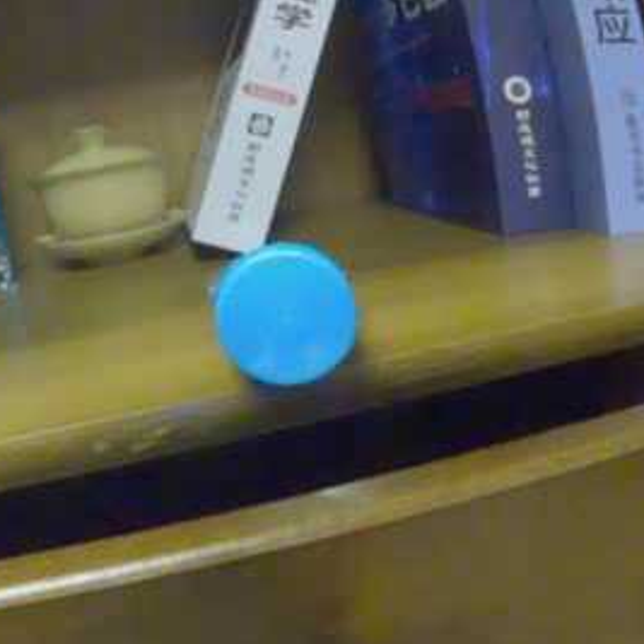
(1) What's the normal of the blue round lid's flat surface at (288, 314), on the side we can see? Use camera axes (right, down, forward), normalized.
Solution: [0.12, 0.06, -0.99]
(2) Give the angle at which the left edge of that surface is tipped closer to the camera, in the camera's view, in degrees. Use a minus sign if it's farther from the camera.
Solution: 4
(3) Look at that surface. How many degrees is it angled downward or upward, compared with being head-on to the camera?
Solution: 3 degrees down
